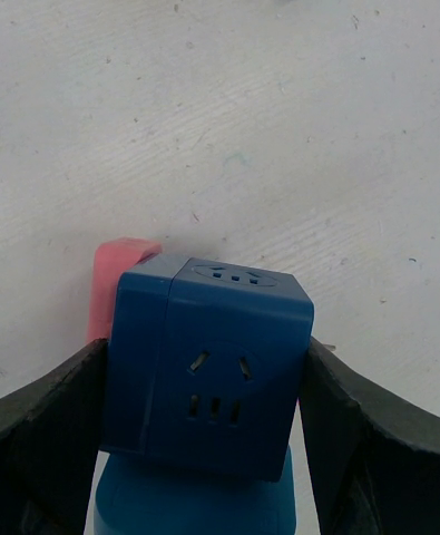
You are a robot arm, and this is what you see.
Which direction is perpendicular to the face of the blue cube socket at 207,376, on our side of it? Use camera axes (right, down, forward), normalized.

(-0.04, 0.06, -1.00)

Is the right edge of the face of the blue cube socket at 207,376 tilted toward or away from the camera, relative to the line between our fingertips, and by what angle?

toward the camera by 2 deg

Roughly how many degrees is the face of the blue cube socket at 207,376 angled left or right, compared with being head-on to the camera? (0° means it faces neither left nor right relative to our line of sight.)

left by 4 deg

